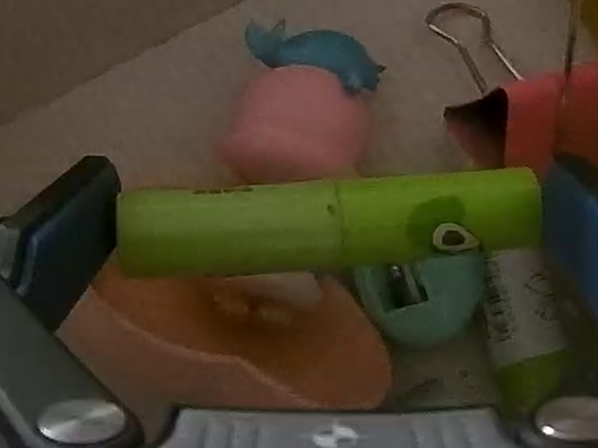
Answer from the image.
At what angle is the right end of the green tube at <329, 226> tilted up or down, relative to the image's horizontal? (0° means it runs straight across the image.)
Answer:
4° up
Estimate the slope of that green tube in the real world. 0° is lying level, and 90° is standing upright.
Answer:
3°
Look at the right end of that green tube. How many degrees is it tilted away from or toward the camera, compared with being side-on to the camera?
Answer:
5° away from the camera
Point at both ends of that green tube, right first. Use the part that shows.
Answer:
<540, 205> and <117, 237>
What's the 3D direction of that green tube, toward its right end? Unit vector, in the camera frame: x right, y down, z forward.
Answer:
(1.00, -0.07, 0.04)
